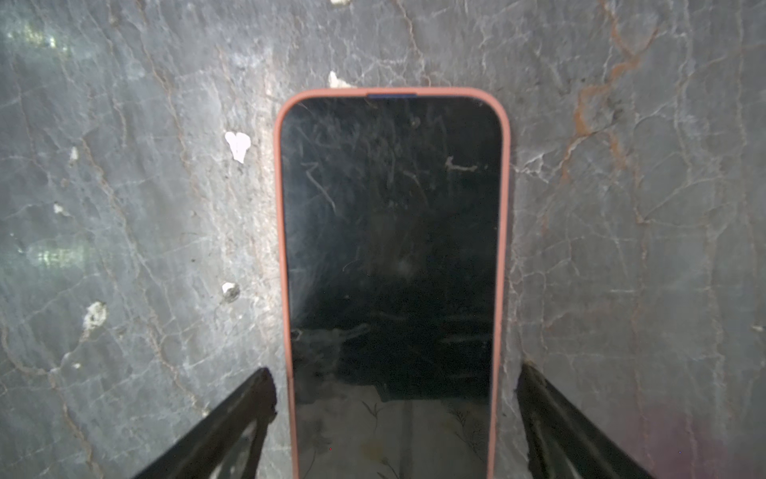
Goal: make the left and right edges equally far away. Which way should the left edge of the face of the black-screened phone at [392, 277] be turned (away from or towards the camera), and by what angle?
0°

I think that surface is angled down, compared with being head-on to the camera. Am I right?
yep

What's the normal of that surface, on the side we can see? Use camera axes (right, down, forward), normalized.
x=-0.04, y=0.17, z=-0.98

